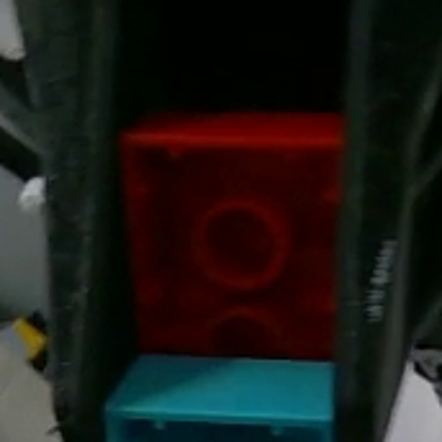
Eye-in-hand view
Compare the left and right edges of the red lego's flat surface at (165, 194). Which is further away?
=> Left.
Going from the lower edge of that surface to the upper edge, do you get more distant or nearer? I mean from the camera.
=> Nearer.
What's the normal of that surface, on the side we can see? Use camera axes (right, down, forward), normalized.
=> [-0.17, 0.25, -0.95]
